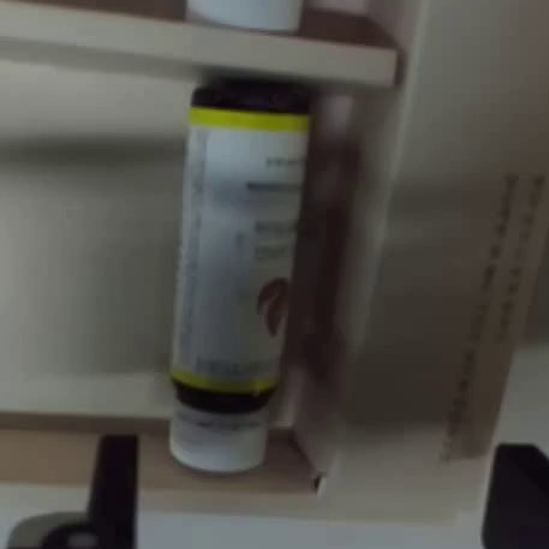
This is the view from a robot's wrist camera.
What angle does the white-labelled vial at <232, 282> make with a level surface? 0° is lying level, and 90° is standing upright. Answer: 2°
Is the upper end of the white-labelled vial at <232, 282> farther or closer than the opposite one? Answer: closer
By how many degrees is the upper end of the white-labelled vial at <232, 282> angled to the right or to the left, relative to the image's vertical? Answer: 6° right
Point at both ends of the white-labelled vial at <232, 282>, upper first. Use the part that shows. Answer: <252, 79> and <214, 473>
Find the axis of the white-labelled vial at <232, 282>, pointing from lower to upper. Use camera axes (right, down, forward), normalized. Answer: (0.10, -0.97, -0.22)
